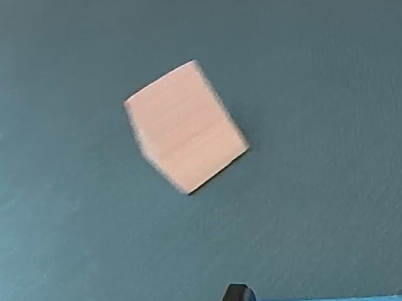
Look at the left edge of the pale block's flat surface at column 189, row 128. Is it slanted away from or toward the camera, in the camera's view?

toward

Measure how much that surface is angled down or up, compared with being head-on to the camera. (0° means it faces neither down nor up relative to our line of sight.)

6° up

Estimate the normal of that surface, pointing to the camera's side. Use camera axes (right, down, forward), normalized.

(0.27, -0.06, -0.96)

